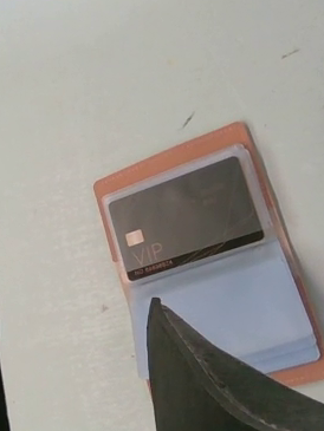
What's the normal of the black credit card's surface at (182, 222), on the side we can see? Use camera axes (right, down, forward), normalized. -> [-0.25, -0.19, -0.95]
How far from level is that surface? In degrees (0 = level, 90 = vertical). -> 1°
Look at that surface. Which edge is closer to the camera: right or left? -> Right
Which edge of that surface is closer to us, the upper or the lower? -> Lower
